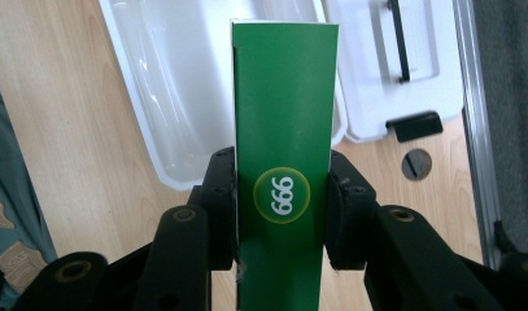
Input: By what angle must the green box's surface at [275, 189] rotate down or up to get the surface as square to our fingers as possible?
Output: Turn it down by 6 degrees.
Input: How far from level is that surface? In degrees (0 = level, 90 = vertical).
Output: 10 degrees.
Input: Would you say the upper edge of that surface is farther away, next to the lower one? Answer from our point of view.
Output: No.
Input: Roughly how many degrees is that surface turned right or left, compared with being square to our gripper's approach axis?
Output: Left by 1 degree.
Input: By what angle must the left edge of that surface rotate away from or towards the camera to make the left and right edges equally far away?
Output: Turn it away from the camera by 4 degrees.
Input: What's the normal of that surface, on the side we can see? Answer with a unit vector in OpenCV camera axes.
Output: x=0.03, y=0.20, z=-0.98
